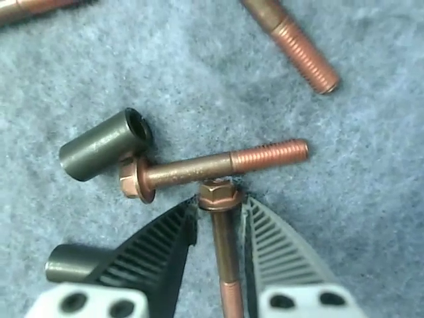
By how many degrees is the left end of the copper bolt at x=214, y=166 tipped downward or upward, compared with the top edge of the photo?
11° down.
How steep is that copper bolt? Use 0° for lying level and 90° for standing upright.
2°.
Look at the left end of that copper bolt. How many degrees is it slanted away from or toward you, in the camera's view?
7° away.
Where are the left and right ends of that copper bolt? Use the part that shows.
x=120, y=184 and x=307, y=149
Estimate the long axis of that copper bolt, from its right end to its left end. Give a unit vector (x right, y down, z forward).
x=-0.98, y=0.18, z=0.11
